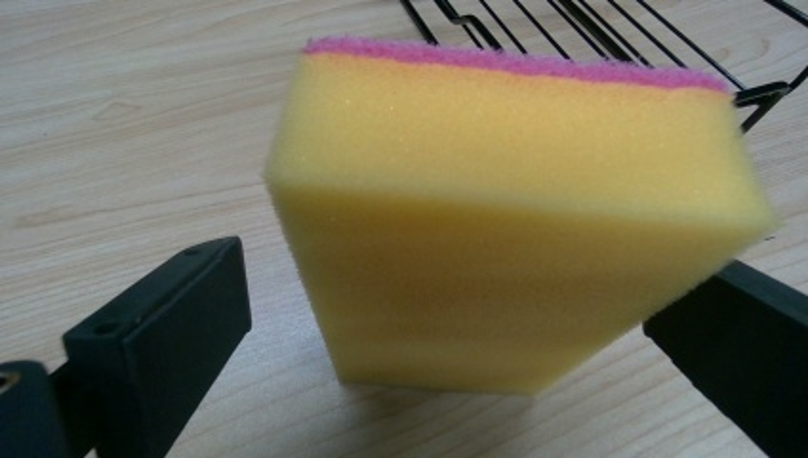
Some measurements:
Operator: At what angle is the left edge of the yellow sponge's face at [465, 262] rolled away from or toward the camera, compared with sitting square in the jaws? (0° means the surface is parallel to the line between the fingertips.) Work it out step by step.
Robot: Normal (right, down, forward): x=-0.05, y=0.83, z=-0.56
Line between the fingertips: x=1.00, y=0.00, z=0.00
Result: 3° away from the camera
